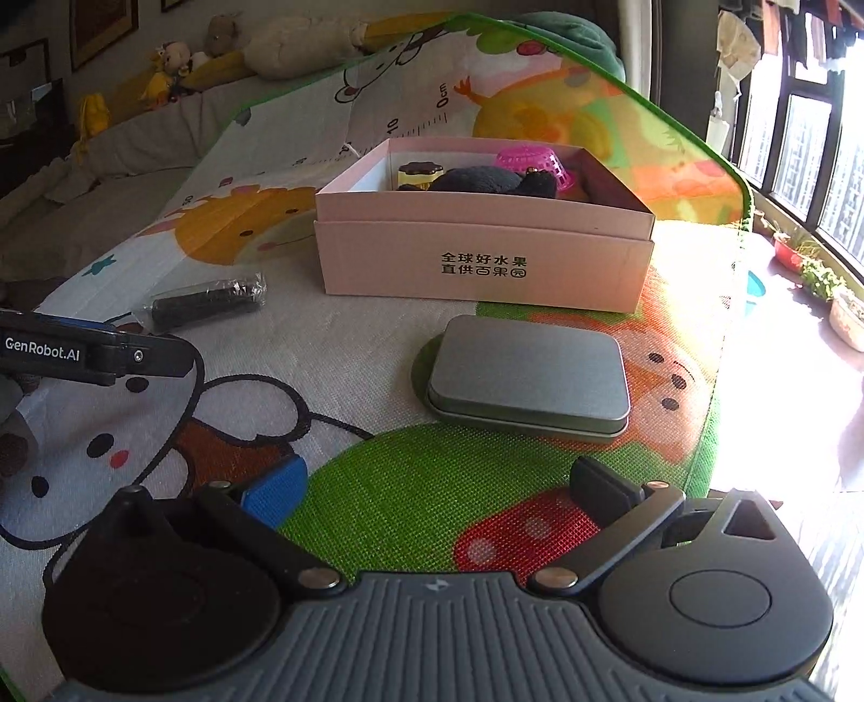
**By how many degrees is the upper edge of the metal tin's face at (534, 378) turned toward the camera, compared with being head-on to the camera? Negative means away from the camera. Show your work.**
Normal (right, down, forward): [-0.03, -0.75, -0.67]
Result: -45

